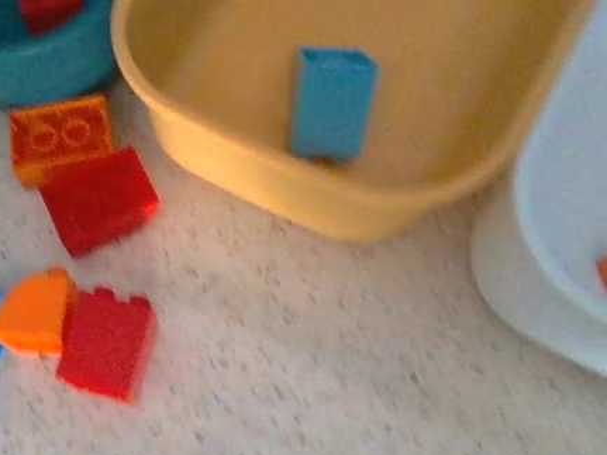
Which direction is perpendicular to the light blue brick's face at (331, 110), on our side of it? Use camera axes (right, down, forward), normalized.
x=0.02, y=0.41, z=-0.91
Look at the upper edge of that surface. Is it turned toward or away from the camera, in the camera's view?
Toward
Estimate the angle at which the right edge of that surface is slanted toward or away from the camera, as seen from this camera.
Away by 4 degrees
